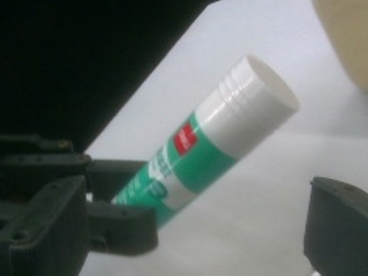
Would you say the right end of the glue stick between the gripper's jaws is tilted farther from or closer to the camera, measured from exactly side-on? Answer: closer
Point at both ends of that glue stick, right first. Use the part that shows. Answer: (280, 78) and (128, 217)
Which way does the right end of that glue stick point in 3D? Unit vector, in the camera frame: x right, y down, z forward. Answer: [0.63, -0.63, -0.45]
